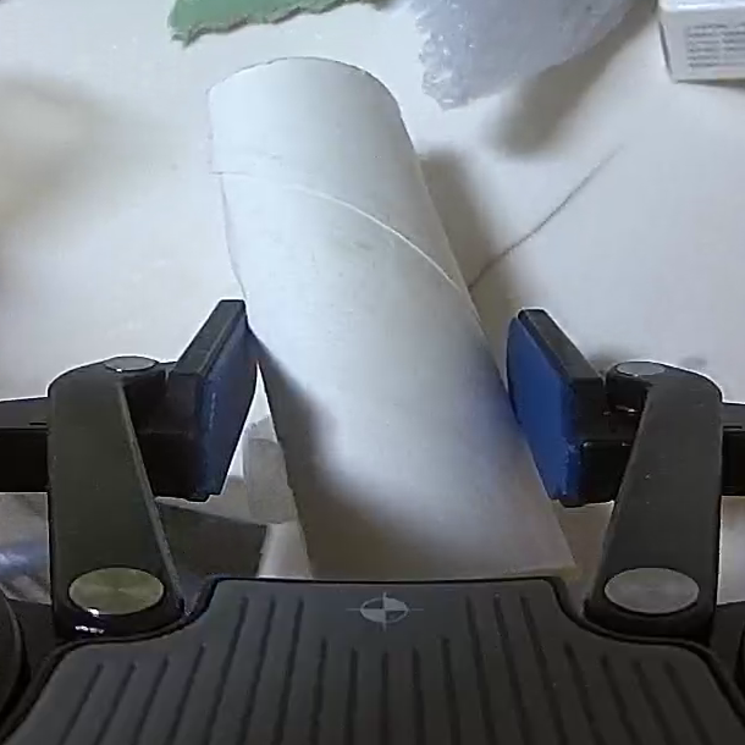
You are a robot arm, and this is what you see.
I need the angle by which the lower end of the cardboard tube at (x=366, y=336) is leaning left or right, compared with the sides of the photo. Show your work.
Ends: lower (x=449, y=612); upper (x=288, y=55)
Result: Right by 16 degrees

